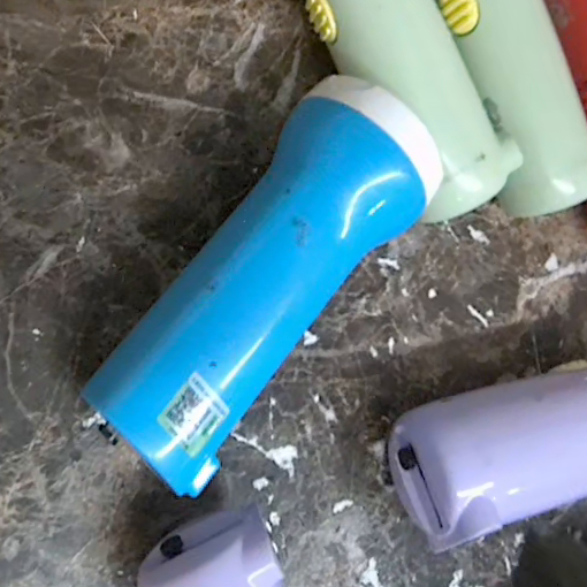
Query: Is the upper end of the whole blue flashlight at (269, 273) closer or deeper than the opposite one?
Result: deeper
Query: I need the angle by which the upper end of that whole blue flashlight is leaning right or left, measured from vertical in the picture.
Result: right by 38 degrees
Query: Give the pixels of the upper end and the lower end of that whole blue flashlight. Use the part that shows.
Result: (402, 101) and (132, 449)
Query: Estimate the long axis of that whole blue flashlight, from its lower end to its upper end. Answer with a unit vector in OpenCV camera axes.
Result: [0.62, -0.75, 0.23]
